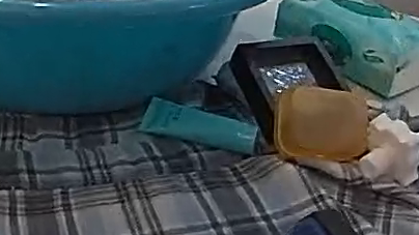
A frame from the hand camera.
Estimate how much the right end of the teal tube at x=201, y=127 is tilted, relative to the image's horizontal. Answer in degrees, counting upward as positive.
-14
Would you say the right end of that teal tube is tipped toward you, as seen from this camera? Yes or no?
Yes.
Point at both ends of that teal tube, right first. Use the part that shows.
x=258, y=141 and x=144, y=112
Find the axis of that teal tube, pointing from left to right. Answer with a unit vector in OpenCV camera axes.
(0.96, 0.24, -0.16)
